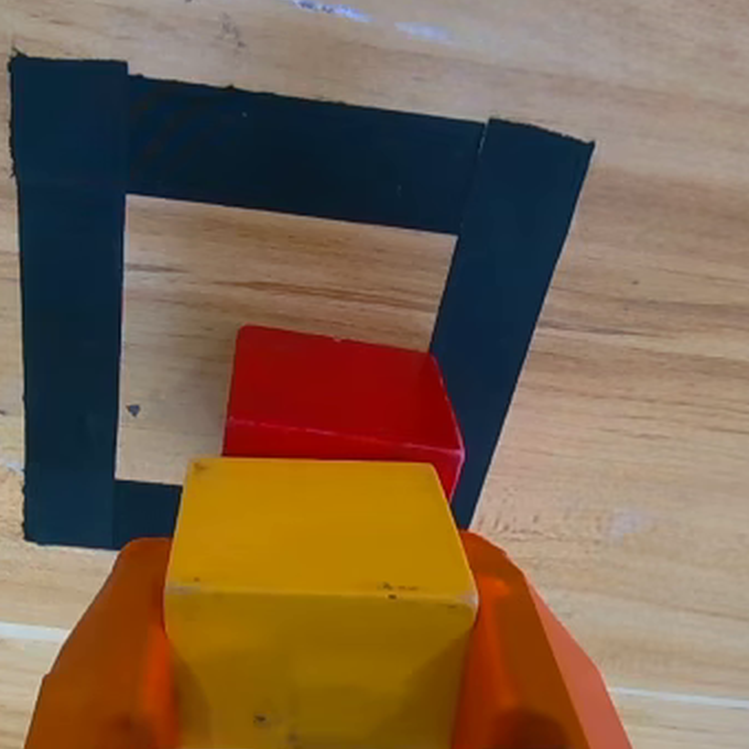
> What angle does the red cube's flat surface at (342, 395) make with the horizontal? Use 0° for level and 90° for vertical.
90 deg.
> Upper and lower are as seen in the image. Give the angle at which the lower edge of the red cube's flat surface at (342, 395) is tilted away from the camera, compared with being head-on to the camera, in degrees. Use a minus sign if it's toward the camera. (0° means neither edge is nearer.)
-64
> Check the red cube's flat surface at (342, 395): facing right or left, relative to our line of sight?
Right.
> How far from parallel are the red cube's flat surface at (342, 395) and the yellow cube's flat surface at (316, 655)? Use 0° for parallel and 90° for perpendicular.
87 deg.
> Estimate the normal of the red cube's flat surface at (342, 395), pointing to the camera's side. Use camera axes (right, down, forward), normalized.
[0.20, -0.89, -0.40]
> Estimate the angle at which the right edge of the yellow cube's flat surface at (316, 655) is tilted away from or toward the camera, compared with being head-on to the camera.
2 deg away from the camera.
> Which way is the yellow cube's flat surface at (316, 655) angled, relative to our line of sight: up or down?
Down.
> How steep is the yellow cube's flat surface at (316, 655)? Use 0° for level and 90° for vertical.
3 deg.
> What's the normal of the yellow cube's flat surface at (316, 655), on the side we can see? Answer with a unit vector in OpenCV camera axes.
[0.09, 0.37, -0.92]
